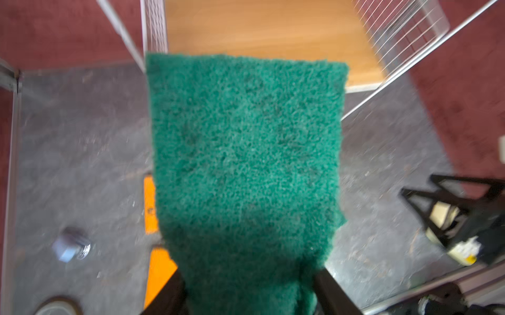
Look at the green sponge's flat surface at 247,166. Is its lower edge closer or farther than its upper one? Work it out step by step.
Normal (right, down, forward): [0.11, 0.18, -0.98]
Result: Farther.
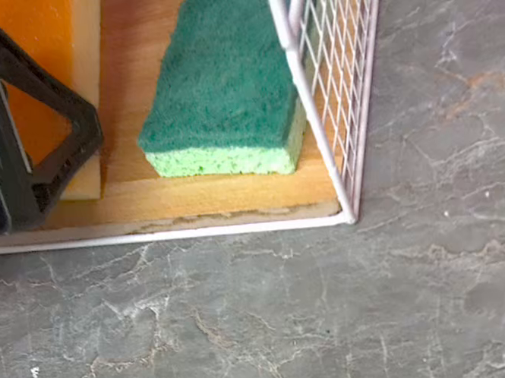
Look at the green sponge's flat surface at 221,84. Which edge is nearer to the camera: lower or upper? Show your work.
Normal (right, down, forward): [-0.38, -0.65, -0.66]
Result: Lower.
